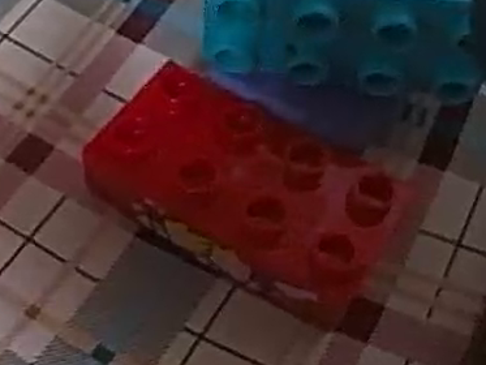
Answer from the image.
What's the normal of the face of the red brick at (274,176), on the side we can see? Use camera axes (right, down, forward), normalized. (0.01, -0.38, -0.92)
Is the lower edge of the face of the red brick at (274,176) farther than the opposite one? No.
